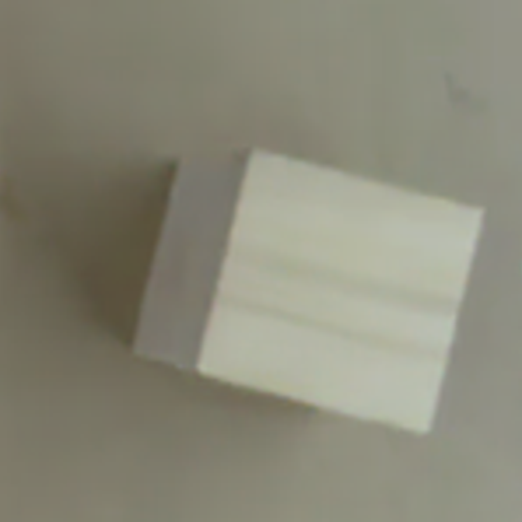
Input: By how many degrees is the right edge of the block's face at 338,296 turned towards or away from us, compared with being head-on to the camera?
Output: 23° away
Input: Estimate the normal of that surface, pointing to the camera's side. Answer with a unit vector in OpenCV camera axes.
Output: [0.35, 0.03, -0.94]
